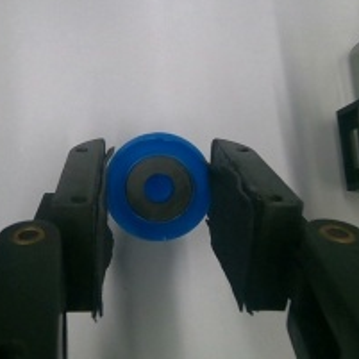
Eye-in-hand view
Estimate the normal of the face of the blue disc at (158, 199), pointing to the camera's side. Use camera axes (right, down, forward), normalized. [0.08, 0.12, -0.99]
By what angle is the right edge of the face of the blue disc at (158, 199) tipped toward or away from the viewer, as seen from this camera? 1° away
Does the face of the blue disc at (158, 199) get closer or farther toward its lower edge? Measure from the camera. Farther
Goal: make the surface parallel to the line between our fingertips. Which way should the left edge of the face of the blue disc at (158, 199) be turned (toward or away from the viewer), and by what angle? Turn it 4° toward the viewer
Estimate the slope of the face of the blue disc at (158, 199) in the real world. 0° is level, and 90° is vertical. 14°
